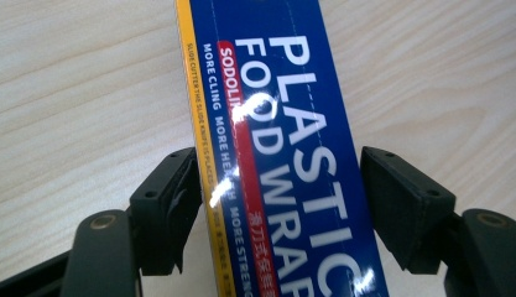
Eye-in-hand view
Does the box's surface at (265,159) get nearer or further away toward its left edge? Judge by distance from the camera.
Nearer.
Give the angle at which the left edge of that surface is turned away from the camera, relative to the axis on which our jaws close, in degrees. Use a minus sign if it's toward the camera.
-6
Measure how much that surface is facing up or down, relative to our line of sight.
7° up.
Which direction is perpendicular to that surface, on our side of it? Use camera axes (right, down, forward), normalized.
(0.12, -0.16, -0.98)
